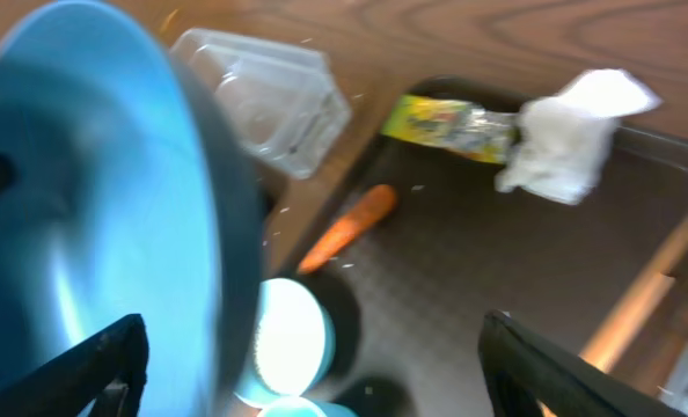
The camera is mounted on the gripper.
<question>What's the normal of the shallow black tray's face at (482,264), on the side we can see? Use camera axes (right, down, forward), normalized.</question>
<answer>(-0.43, -0.36, -0.83)</answer>
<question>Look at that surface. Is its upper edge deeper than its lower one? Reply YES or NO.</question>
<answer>YES</answer>
